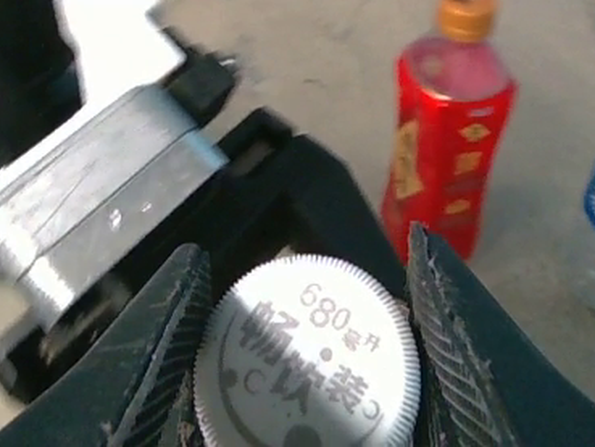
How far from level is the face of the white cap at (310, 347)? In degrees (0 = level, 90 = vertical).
18°

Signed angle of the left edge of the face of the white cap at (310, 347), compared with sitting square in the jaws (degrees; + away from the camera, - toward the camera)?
4

